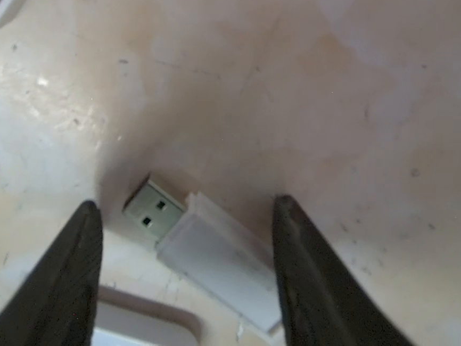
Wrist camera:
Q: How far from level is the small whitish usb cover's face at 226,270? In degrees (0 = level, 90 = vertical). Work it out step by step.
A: Normal (right, down, forward): x=0.06, y=0.64, z=-0.76
Up: x=0.06, y=0.59, z=-0.80
Result: 4°
